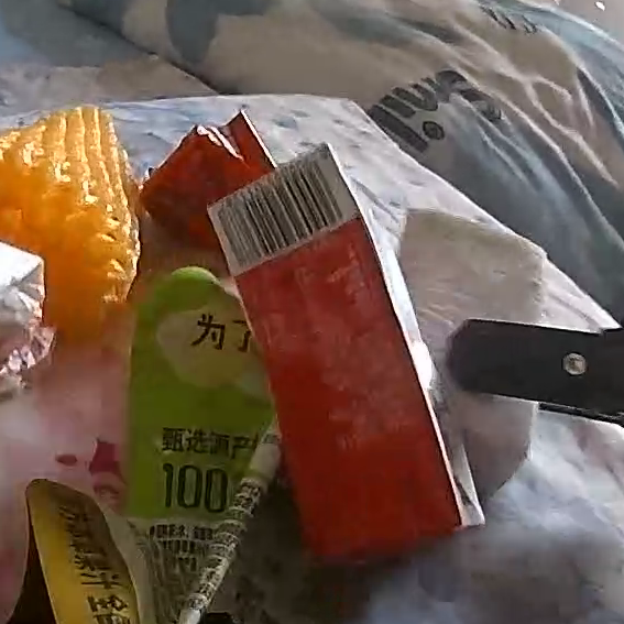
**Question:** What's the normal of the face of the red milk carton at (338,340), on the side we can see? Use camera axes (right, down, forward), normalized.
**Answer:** x=-0.23, y=-0.16, z=-0.96

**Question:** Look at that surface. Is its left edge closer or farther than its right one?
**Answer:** Farther.

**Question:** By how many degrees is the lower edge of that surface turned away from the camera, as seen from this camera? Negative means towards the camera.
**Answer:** -7

